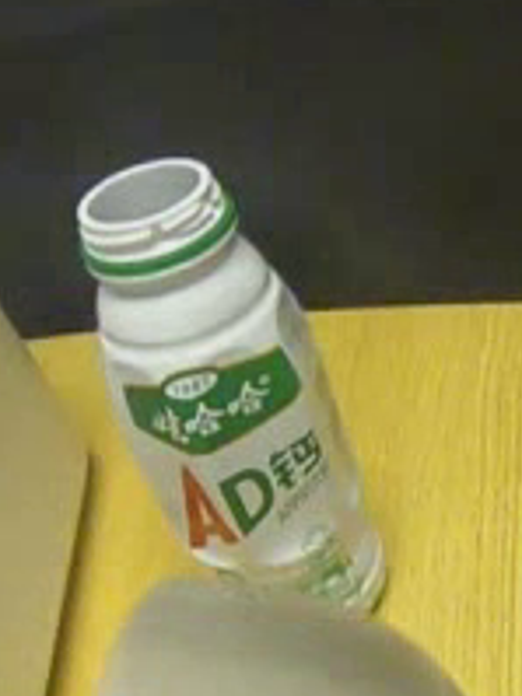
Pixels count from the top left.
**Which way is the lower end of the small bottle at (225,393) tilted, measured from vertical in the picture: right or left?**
Right.

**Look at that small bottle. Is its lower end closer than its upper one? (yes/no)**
No.

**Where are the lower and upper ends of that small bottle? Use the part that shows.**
(324,622) and (135,165)

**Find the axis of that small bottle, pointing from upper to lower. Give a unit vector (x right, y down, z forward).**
[0.27, 0.81, 0.52]

